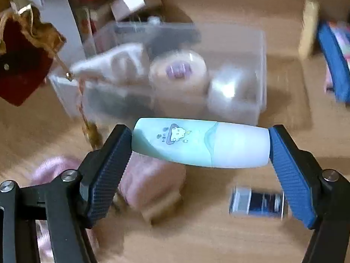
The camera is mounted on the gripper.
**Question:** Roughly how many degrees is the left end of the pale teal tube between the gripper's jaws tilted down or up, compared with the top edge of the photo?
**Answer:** up by 6 degrees

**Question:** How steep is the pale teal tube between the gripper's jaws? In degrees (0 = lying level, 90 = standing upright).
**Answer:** 3 degrees

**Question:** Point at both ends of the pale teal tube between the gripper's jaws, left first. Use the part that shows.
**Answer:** (132, 134) and (272, 149)

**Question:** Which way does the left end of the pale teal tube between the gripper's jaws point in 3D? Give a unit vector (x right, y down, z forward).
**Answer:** (-0.97, -0.12, 0.19)

